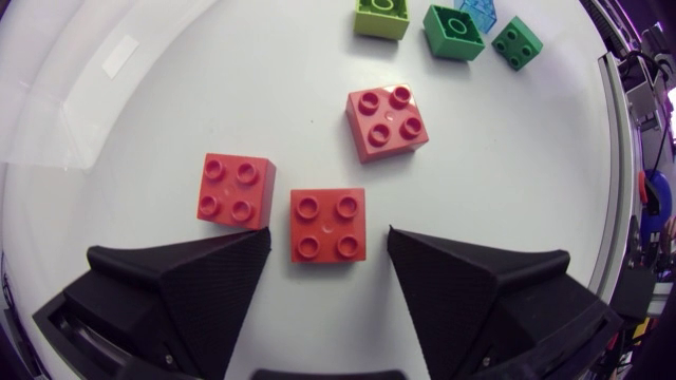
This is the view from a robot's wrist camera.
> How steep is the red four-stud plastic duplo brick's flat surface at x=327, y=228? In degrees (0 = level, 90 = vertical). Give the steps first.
Normal (right, down, forward): x=0.03, y=-0.09, z=-1.00
Up: x=0.05, y=-0.09, z=-0.99
Result: 1 degree
